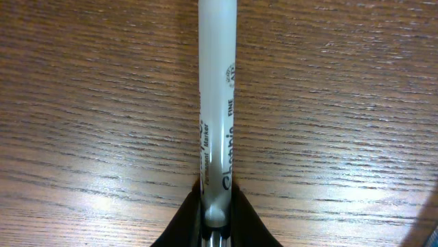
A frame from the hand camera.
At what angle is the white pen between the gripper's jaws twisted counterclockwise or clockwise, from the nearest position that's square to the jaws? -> counterclockwise by 1 degree
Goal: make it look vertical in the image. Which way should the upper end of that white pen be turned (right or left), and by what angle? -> turn it right by 1 degree
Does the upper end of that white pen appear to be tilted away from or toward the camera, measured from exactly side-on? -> toward
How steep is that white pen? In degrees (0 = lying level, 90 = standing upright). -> 5 degrees
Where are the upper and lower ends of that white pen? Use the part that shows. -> (214, 0) and (217, 246)
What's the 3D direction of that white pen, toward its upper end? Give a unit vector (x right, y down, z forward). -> x=-0.01, y=-0.95, z=-0.31
